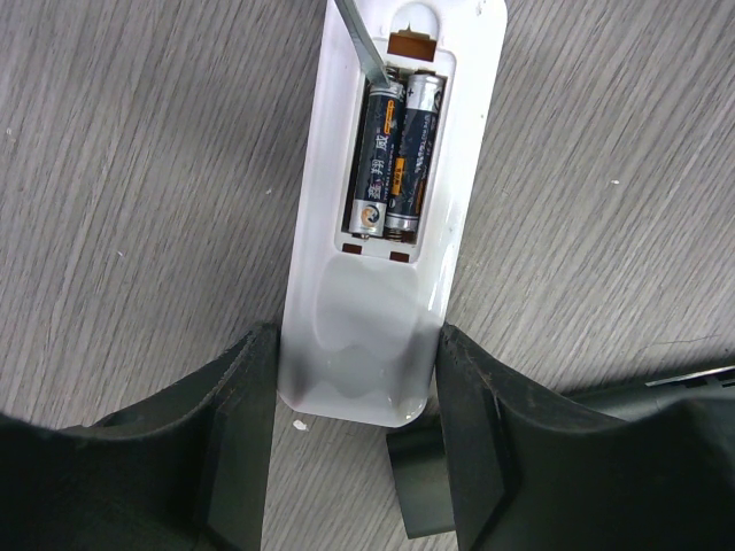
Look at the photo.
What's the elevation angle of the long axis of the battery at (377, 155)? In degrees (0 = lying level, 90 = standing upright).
1 deg

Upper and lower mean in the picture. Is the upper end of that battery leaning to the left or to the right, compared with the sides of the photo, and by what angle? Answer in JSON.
{"direction": "right", "degrees": 9}

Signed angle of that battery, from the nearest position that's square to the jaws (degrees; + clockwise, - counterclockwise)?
11

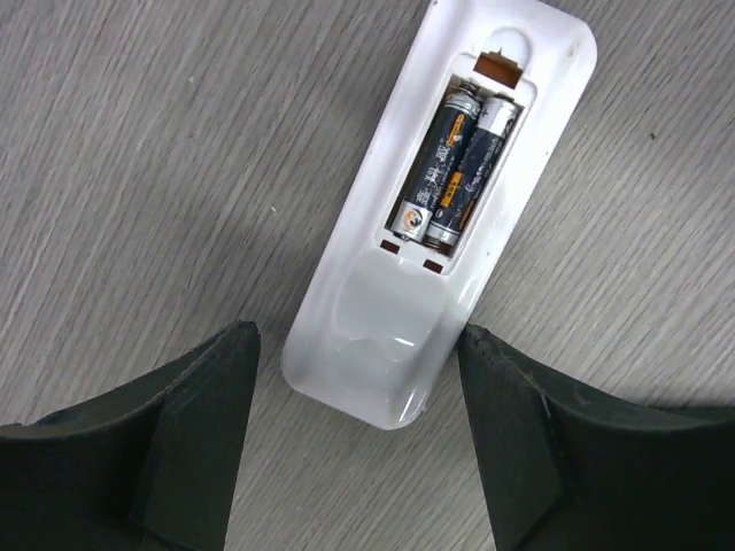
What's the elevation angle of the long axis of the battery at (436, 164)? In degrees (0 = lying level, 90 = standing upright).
1 deg

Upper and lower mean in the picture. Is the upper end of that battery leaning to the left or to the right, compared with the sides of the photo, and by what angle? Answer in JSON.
{"direction": "right", "degrees": 25}

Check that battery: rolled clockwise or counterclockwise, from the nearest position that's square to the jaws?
CW

